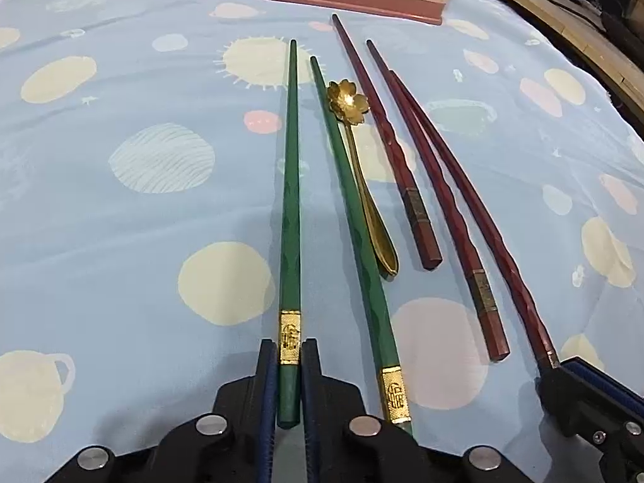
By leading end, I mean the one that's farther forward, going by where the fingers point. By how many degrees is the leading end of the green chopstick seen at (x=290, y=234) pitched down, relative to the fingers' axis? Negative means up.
-41
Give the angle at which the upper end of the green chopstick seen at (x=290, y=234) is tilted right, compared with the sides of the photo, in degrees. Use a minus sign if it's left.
1
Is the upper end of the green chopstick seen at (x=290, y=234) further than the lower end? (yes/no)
Yes
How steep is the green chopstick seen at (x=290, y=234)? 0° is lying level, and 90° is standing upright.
1°
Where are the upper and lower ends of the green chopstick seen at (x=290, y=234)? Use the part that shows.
(x=293, y=40) and (x=287, y=428)
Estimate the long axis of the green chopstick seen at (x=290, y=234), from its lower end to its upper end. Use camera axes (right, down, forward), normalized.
[-0.03, -0.82, 0.57]
